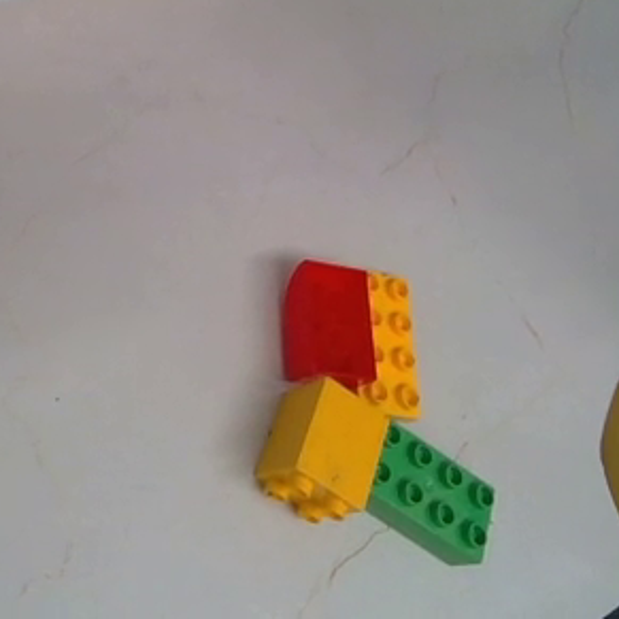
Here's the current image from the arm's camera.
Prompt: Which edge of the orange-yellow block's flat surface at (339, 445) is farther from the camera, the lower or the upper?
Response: Upper

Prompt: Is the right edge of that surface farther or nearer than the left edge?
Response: Farther

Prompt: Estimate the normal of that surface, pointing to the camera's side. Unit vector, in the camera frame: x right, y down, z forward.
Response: (0.52, -0.27, -0.82)

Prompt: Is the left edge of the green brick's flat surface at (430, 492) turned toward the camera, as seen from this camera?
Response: Yes

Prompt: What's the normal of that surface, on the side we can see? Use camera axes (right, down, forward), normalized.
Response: (0.54, -0.23, -0.81)

